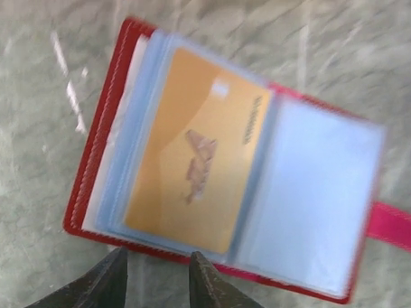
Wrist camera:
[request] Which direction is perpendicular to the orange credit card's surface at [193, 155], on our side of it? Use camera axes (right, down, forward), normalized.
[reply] x=0.43, y=-0.10, z=-0.90
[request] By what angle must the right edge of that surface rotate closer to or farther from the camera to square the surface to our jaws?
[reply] turn it 20 degrees closer to the camera
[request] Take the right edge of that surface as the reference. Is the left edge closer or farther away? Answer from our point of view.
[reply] closer
